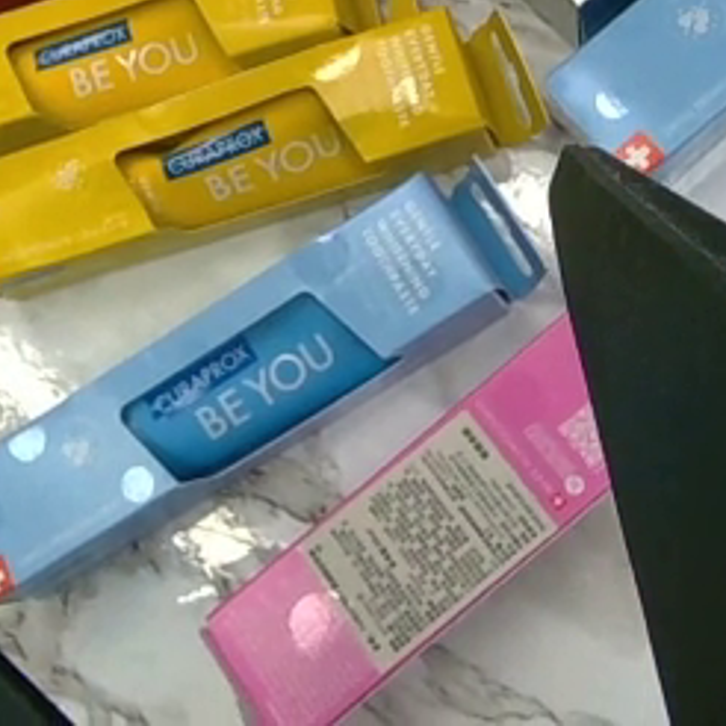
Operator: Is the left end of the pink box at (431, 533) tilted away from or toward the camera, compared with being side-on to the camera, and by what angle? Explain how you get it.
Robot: Ends: left (236, 702); right (614, 372)
Axis, right to left (right, down, forward): [-0.76, 0.64, 0.12]
Result: away by 10 deg
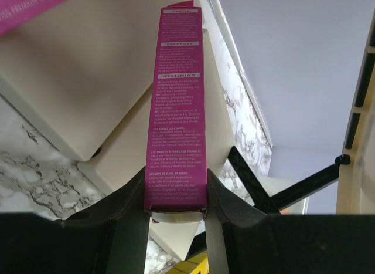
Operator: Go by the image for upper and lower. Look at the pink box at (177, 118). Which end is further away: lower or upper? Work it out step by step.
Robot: Ends: upper (180, 6); lower (175, 221)
Axis, lower to upper (right, down, forward): [0.00, -0.88, 0.47]
Result: upper
